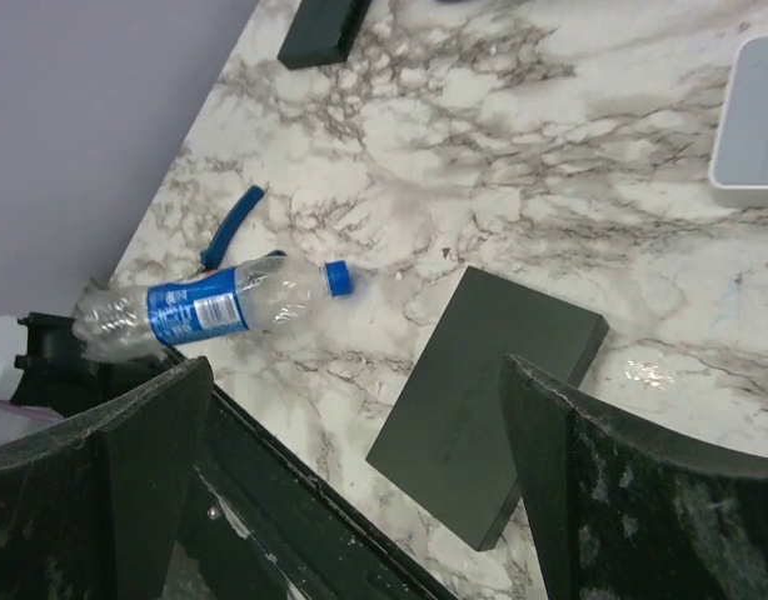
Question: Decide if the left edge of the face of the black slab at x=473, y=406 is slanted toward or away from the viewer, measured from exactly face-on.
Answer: away

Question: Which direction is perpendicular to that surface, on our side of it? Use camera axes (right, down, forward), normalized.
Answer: x=-0.54, y=-0.30, z=-0.79

